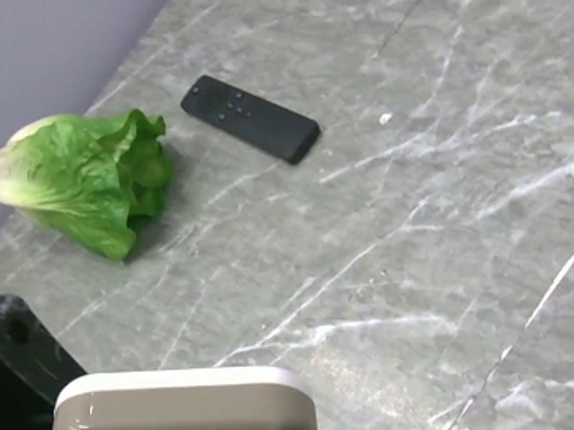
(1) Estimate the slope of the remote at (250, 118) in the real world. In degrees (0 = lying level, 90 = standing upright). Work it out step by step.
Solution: Ends: right (313, 148); left (186, 88)
Axis, left to right (right, down, forward): (0.69, 0.40, -0.60)
Up: (-0.37, -0.53, -0.76)
Result: 1°
